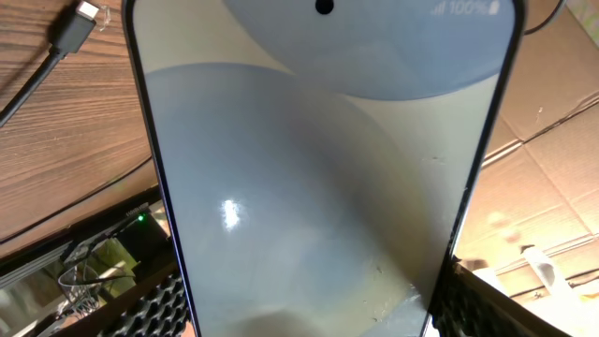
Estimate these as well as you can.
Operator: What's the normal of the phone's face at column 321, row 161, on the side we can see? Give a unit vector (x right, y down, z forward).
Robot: (-0.04, 0.44, -0.90)
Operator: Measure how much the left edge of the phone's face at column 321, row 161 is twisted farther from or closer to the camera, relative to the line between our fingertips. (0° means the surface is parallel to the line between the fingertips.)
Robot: 2 degrees farther.
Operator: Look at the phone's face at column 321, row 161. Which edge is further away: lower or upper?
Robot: Lower.
